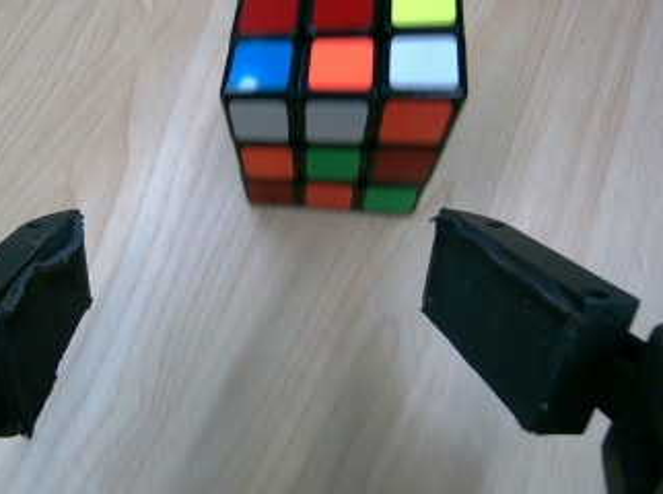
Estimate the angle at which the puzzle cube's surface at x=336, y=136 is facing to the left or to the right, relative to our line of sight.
6° to the left

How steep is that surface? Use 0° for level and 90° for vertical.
90°

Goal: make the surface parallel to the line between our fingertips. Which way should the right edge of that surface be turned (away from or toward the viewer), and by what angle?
turn it 10° away from the viewer

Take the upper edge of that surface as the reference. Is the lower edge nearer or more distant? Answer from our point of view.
more distant

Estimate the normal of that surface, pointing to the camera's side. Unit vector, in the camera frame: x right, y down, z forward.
[-0.09, 0.91, -0.40]

